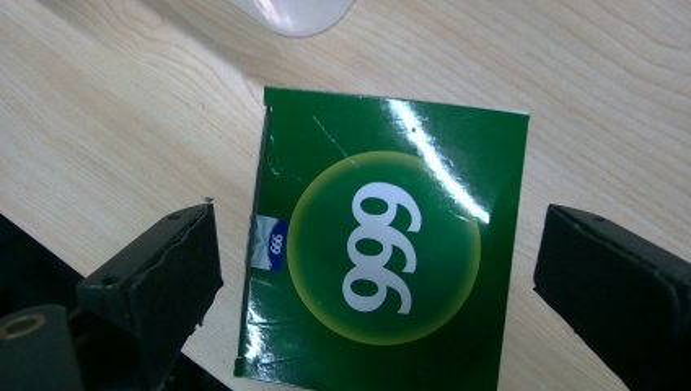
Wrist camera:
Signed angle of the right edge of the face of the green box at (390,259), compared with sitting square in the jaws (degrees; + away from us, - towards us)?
-4
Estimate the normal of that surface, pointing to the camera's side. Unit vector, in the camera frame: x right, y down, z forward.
[-0.06, 0.00, -1.00]
